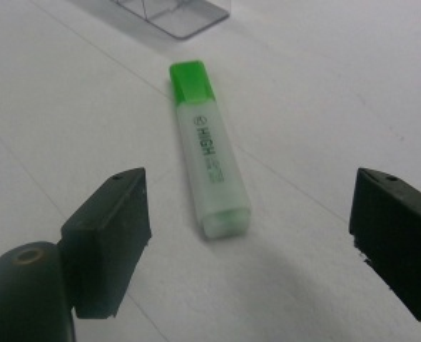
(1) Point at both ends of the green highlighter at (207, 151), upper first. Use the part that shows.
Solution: (184, 61) and (230, 237)
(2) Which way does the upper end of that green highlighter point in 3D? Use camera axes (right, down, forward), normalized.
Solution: [-0.20, -0.80, 0.56]
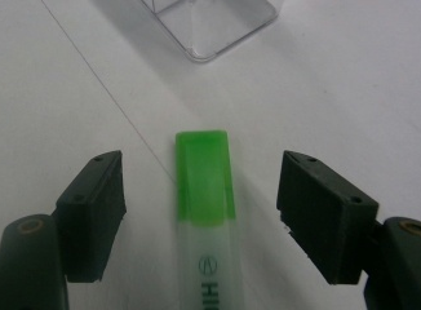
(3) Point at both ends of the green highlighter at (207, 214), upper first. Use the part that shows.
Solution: (199, 131) and (215, 309)
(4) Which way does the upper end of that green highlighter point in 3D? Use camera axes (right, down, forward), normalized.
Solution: [-0.09, -0.95, 0.31]
